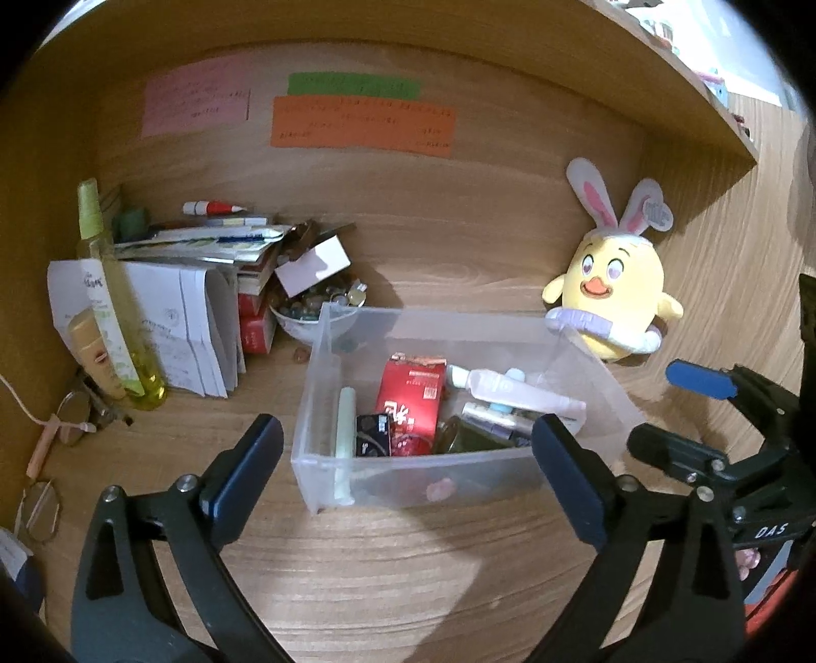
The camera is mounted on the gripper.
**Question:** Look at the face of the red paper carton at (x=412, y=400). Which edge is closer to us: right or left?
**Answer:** Right

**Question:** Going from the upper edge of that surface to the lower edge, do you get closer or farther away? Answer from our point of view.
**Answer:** Closer

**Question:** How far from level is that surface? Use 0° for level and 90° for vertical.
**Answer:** 25°

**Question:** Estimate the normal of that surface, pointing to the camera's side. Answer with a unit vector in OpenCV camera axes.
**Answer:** [-0.16, -0.58, -0.80]

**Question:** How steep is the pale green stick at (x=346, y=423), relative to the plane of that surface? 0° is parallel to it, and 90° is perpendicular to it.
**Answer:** 17°

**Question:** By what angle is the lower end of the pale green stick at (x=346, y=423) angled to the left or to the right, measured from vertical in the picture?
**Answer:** Left by 2°

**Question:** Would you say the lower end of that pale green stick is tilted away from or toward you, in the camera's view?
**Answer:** Toward

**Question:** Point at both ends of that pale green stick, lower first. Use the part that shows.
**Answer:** (x=345, y=459) and (x=347, y=386)

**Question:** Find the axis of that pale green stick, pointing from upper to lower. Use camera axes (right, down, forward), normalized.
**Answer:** [0.11, 0.58, -0.81]

